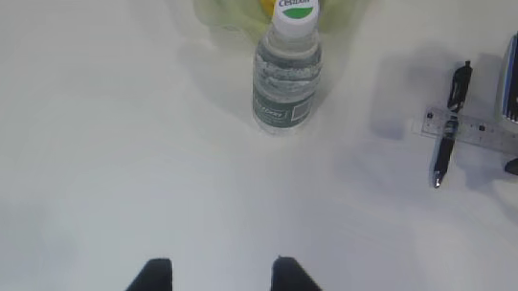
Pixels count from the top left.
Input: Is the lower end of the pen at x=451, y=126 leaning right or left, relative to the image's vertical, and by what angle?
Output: Left by 14 degrees.
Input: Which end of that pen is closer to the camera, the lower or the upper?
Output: The lower end.
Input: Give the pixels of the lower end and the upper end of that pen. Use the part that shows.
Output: x=436, y=188 and x=467, y=61
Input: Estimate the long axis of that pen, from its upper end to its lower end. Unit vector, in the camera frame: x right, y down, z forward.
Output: (-0.32, 0.87, -0.37)
